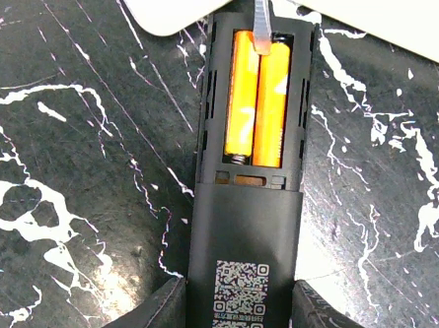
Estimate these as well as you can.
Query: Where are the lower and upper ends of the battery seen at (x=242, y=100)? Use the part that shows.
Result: (x=236, y=163) and (x=249, y=31)
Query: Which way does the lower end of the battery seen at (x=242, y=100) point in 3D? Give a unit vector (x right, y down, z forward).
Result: x=-0.10, y=0.99, z=-0.13
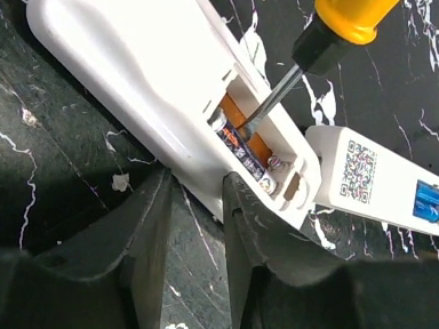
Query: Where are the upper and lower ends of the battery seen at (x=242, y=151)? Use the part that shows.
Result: (x=211, y=113) and (x=273, y=191)
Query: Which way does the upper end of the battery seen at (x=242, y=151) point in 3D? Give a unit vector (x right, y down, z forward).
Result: x=-0.52, y=-0.60, z=-0.61
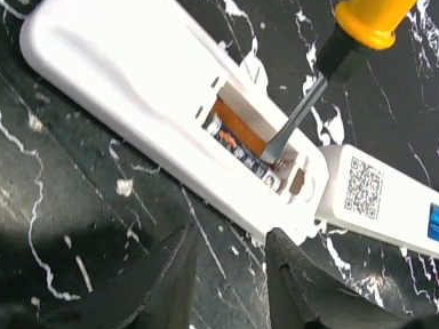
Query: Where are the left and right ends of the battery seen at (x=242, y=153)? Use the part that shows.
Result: (x=205, y=119) and (x=279, y=188)
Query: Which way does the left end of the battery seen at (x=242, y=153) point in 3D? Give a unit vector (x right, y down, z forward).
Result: x=-0.66, y=-0.58, z=-0.47
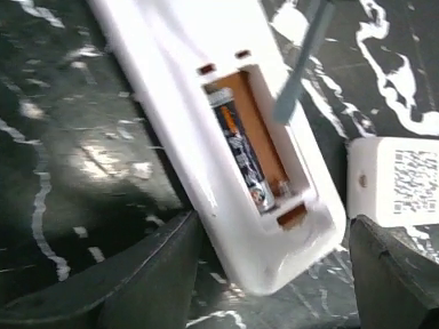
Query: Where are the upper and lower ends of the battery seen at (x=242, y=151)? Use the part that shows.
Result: (x=216, y=90) and (x=268, y=210)
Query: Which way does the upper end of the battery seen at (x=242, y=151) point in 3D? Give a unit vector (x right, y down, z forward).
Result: x=-0.40, y=-0.91, z=-0.12
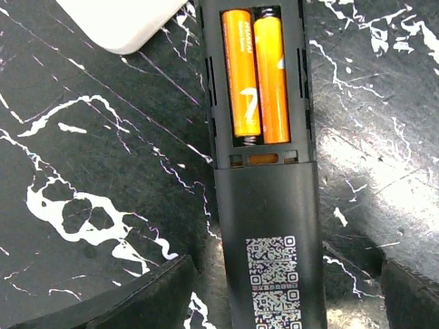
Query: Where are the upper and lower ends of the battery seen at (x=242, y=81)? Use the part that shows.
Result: (x=236, y=10) and (x=248, y=144)
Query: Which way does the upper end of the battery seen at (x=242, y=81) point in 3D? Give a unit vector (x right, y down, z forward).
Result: x=-0.09, y=-1.00, z=-0.02
